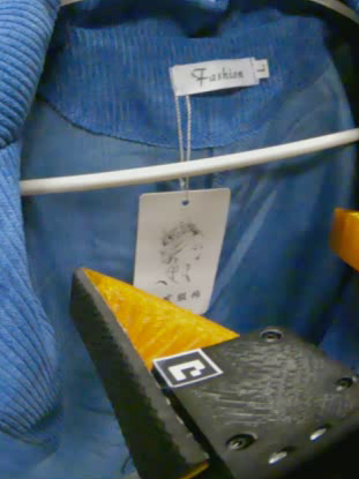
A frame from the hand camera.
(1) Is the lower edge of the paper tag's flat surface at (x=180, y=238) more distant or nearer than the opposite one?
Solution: More distant.
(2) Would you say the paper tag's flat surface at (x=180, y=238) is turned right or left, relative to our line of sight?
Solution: Right.
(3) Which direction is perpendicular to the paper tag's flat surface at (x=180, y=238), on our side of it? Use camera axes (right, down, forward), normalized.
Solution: (0.27, 0.52, -0.81)
